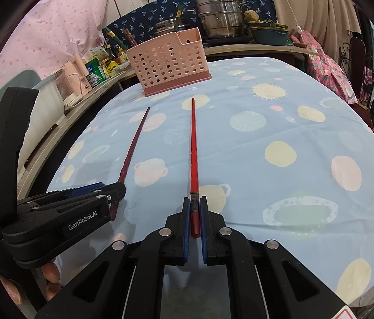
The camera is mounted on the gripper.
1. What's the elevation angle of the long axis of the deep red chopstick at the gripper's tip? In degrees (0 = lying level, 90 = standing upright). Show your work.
Ends: upper [193, 98]; lower [195, 237]
Axis, lower to upper (right, down, forward): [0.02, -0.69, 0.72]
Up: [-0.29, -0.66, -0.69]
Result: 3°
